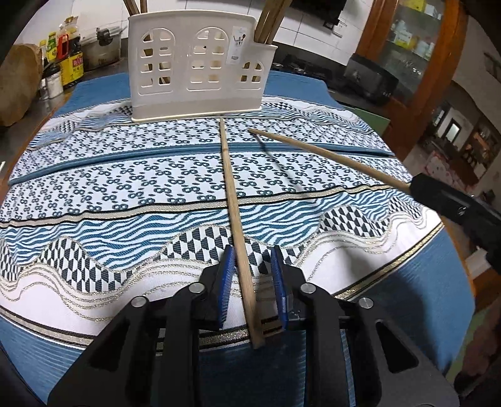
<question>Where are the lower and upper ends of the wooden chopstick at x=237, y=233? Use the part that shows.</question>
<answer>x=259, y=347 and x=220, y=117</answer>
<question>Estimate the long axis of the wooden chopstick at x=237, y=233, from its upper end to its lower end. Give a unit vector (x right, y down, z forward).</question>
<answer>x=0.18, y=0.81, z=-0.56</answer>
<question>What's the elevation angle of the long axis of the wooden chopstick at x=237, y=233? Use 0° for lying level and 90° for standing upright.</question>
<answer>1°</answer>
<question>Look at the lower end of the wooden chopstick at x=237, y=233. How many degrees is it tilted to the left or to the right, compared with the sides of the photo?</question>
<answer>to the right by 9°</answer>
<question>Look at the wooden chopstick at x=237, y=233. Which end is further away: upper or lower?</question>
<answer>the upper end</answer>
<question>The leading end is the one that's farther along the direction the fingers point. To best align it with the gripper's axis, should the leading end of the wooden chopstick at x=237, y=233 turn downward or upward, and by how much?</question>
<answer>turn it downward by 40°</answer>
